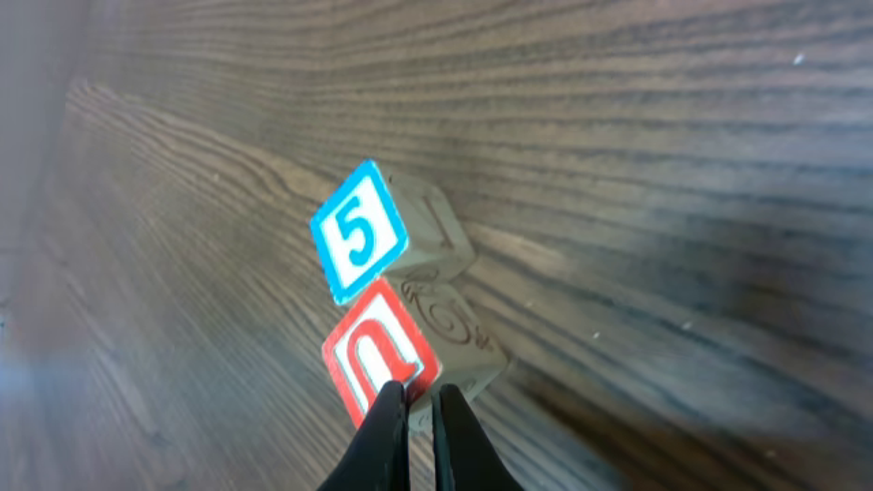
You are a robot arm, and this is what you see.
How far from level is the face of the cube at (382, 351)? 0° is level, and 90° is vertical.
3°
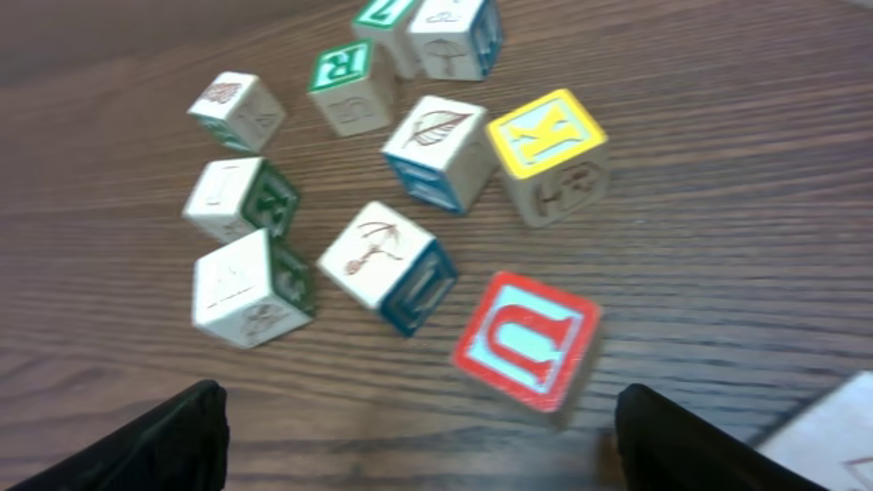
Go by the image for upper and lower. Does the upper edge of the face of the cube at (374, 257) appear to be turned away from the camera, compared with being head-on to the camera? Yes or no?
yes
